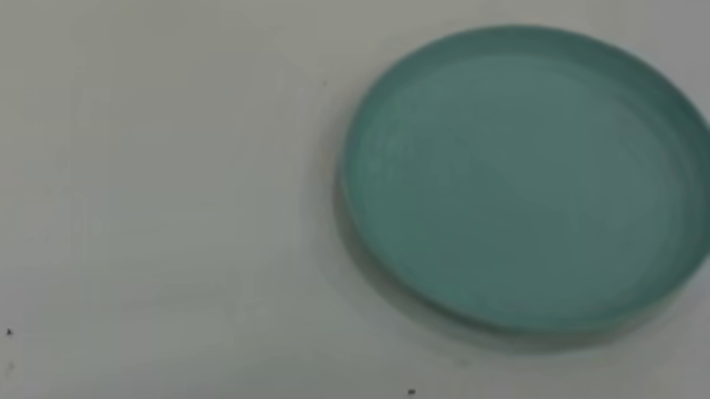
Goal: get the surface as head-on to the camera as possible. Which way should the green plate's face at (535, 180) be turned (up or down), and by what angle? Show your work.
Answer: Normal (right, down, forward): (0.07, -0.59, -0.81)
Result: turn it down by 38°
